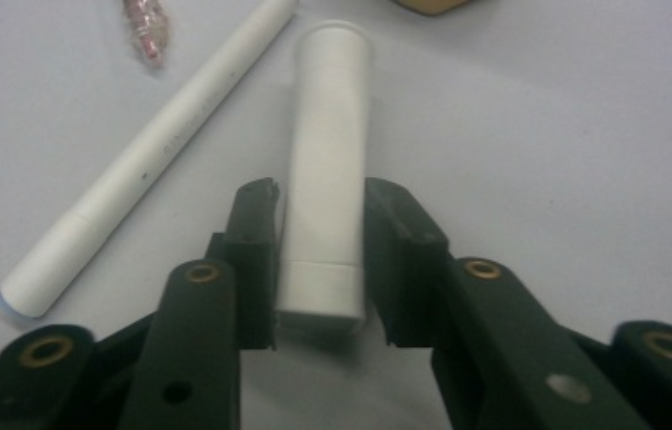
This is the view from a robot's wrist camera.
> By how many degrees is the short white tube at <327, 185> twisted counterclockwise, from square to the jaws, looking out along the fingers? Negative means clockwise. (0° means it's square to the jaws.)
-5
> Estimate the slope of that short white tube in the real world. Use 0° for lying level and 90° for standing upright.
6 degrees
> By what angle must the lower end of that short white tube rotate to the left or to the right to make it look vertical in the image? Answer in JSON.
{"turn": "right", "degrees": 2}
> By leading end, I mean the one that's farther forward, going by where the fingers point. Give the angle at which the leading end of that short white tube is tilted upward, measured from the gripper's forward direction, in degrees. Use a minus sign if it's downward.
49
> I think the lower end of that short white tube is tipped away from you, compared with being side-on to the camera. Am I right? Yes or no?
no
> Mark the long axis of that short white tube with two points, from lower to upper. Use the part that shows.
<320, 340> and <334, 22>
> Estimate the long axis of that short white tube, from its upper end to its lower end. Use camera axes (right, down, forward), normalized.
x=-0.03, y=0.92, z=-0.39
